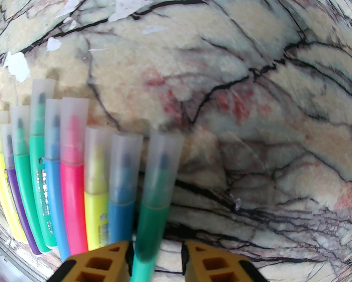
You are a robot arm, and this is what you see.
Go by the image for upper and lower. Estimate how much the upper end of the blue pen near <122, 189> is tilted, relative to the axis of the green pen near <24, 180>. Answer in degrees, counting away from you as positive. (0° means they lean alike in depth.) 0
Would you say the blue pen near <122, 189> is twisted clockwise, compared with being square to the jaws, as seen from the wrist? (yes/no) Yes
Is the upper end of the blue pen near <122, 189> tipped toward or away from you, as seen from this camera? Toward me
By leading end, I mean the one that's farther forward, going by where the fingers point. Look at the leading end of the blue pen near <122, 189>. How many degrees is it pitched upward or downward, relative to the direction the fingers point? Upward by 70°
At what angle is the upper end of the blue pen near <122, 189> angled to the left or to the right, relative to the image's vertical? To the right by 4°
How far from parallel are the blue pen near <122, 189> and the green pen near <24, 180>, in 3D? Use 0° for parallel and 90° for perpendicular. 4°
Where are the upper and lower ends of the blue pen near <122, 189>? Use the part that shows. <127, 133> and <119, 244>
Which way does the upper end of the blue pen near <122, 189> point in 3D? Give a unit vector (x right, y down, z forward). [0.14, -0.98, -0.11]
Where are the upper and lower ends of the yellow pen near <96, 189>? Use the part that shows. <99, 126> and <98, 250>
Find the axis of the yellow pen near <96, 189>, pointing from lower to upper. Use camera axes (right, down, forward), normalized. [0.12, -0.99, -0.08]
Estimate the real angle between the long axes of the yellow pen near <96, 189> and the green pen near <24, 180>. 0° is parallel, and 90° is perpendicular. 4°
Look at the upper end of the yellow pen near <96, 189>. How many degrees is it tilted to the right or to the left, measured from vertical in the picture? To the right by 1°
